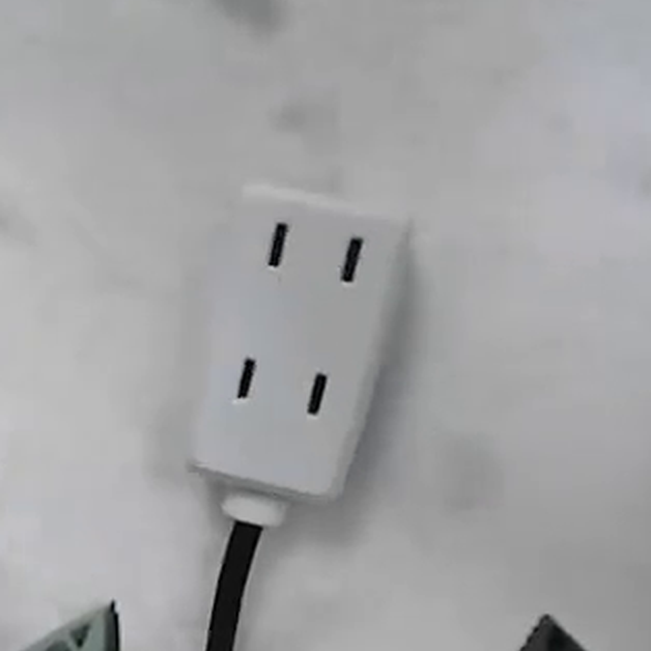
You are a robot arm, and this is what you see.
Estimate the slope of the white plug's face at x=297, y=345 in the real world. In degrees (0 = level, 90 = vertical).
4 deg
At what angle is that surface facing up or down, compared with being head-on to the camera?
5 deg down
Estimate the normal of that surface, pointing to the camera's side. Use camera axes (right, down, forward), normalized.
x=0.02, y=0.06, z=-1.00
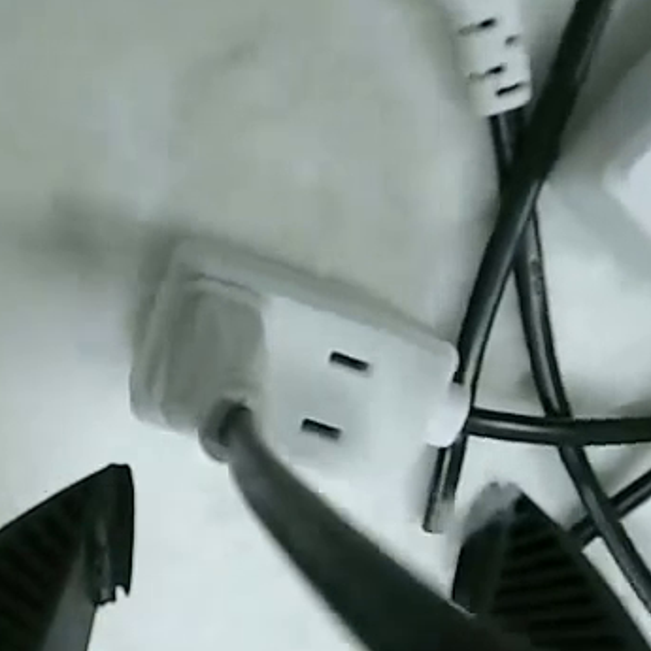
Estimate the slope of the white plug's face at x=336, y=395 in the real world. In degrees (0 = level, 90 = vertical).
5 deg
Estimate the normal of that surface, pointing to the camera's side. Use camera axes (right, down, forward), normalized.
x=0.16, y=0.30, z=-0.94
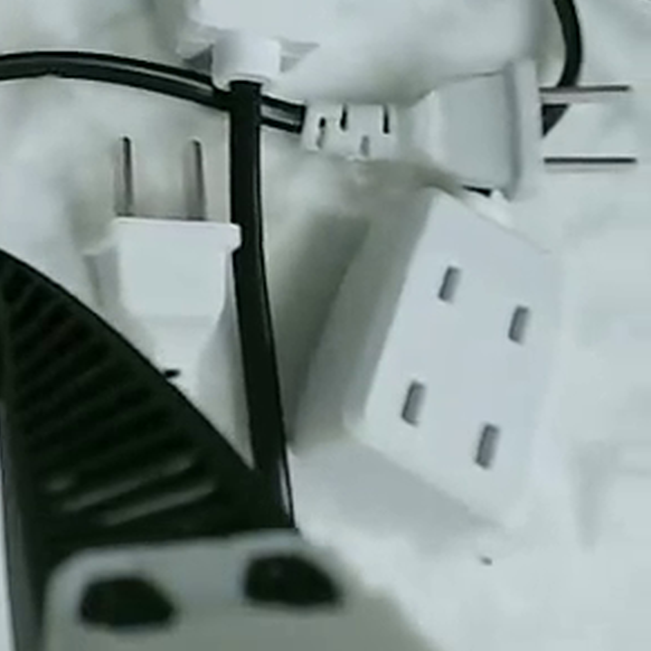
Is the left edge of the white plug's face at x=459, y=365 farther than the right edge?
no
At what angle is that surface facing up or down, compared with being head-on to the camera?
20 deg up
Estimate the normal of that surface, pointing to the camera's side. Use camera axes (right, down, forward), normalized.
x=0.48, y=-0.30, z=-0.82
